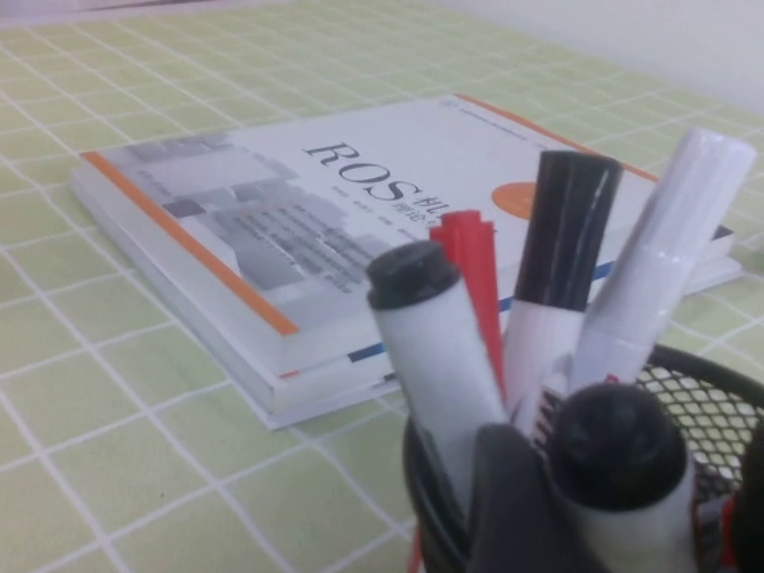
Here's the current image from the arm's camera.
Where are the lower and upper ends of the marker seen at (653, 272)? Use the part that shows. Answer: (589, 400) and (722, 134)
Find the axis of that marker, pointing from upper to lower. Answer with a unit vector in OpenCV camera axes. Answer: x=-0.34, y=0.90, z=0.26
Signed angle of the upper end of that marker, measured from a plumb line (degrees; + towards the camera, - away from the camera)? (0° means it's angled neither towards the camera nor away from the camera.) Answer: -18
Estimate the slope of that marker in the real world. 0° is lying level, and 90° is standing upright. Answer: 71°.
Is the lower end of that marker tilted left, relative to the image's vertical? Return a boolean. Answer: True
